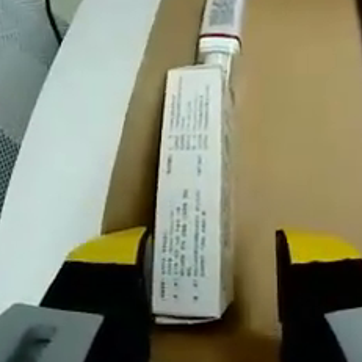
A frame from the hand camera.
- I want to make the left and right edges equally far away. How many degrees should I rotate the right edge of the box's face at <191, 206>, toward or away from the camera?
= Turn it 7 degrees away from the camera.
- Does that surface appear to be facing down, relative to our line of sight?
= No.
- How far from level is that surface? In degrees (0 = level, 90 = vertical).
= 5 degrees.
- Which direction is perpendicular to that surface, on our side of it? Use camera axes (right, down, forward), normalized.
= (-0.16, -0.23, -0.96)
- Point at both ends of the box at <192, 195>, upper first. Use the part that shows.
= <196, 65> and <191, 323>
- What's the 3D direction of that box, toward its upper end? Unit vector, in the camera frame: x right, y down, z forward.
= (0.04, -0.97, 0.23)
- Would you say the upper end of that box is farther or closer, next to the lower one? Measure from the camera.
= Farther.
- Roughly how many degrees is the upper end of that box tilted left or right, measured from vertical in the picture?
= 1 degree right.
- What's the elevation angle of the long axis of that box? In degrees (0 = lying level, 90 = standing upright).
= 2 degrees.
